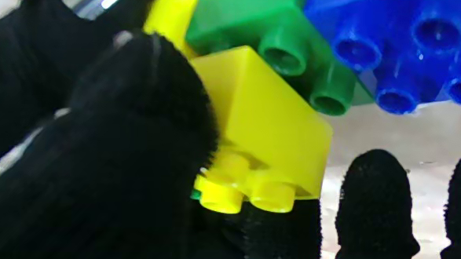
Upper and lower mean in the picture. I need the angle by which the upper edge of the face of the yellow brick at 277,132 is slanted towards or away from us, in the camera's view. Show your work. Normal (right, down, forward): x=0.69, y=-0.02, z=-0.73
Result: away by 1°
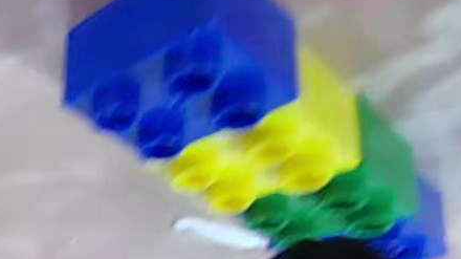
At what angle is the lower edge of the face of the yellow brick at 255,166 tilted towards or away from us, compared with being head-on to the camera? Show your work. Normal (right, down, forward): x=0.04, y=0.80, z=-0.60
Result: away by 56°
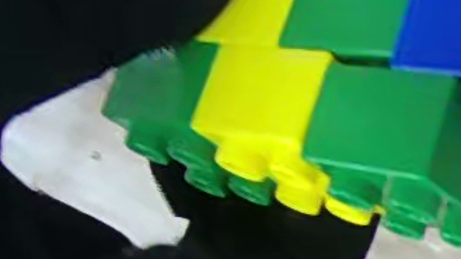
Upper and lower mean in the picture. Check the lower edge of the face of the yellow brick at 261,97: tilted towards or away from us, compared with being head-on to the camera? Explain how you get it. Normal (right, down, forward): x=-0.67, y=-0.43, z=-0.61
Result: towards
